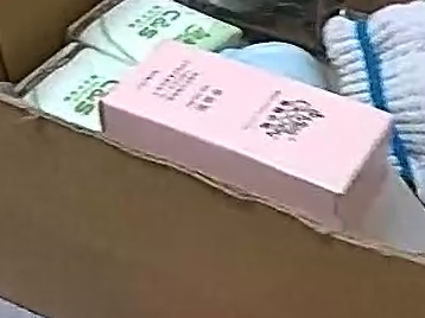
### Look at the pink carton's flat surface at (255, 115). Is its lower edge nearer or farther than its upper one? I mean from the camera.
nearer

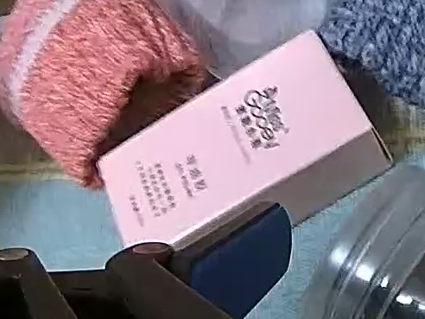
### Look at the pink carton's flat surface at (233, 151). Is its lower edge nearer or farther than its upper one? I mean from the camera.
nearer

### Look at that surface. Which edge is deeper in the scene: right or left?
left

